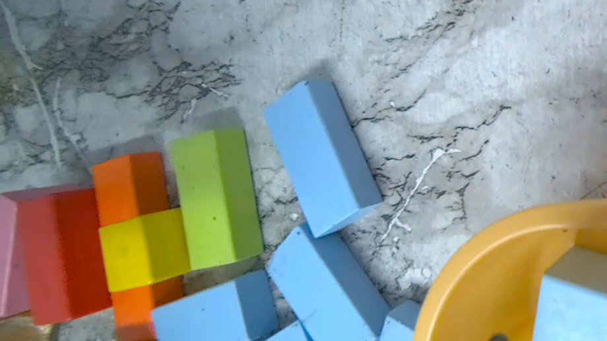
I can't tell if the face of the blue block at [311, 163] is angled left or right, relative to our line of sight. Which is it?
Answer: Left.
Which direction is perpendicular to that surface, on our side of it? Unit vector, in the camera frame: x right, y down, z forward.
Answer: [-0.76, 0.12, -0.63]
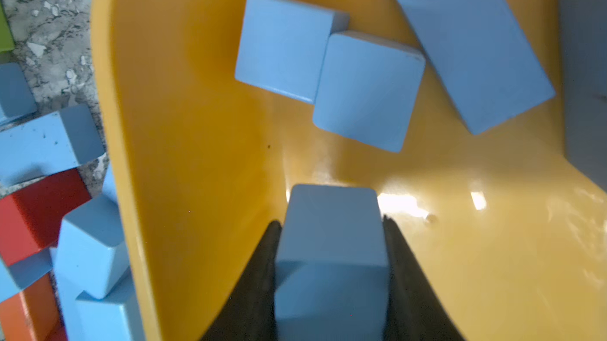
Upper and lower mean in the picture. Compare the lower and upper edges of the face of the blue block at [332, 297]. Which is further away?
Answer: Lower.
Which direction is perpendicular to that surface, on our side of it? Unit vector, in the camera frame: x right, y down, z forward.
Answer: [-0.10, 0.39, -0.92]
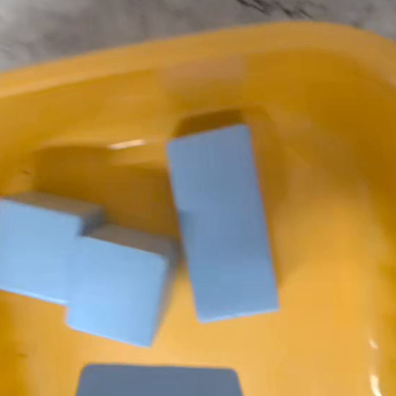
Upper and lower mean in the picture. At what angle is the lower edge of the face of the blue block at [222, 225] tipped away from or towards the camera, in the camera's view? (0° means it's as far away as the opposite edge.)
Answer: 6° away.
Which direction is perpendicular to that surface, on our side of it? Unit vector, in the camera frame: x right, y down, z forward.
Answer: [-0.07, 0.05, -1.00]
